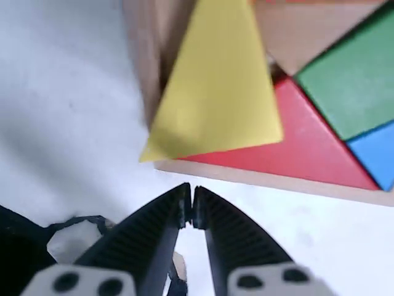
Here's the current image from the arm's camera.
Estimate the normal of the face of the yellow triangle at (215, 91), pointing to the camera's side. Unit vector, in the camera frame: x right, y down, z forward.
(-0.31, 0.61, -0.73)
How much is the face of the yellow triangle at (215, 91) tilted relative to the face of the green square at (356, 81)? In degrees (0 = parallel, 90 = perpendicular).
3°
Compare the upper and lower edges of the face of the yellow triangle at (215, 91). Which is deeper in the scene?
Lower
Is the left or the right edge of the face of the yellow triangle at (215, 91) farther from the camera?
Left
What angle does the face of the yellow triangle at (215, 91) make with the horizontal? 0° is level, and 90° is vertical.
3°
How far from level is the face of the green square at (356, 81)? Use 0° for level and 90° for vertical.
1°
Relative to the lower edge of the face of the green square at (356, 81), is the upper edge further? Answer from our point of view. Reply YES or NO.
NO
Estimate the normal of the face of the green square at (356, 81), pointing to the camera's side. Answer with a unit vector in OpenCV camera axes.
(-0.27, 0.63, -0.73)
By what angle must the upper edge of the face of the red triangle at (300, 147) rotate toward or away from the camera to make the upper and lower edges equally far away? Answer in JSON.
{"turn": "away", "degrees": 39}
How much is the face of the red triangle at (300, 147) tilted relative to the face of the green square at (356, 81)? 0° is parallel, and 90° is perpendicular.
1°
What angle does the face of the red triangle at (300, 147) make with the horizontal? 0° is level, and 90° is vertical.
0°
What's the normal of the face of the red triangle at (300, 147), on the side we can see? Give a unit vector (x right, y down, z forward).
(-0.28, 0.63, -0.72)
